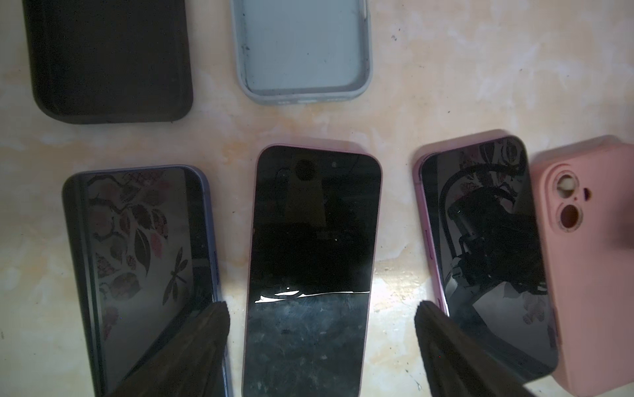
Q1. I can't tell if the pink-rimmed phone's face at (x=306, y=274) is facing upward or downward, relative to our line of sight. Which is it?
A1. downward

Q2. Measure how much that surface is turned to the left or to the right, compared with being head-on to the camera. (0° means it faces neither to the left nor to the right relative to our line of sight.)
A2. 0°

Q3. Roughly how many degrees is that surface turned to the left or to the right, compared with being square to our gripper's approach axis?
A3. 3° to the right

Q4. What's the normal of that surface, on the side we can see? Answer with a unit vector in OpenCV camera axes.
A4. [0.05, 0.12, -0.99]

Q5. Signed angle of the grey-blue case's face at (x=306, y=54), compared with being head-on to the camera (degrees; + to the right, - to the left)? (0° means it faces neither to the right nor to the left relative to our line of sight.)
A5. 2

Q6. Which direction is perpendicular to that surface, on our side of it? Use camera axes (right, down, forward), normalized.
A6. [0.08, 0.10, -0.99]

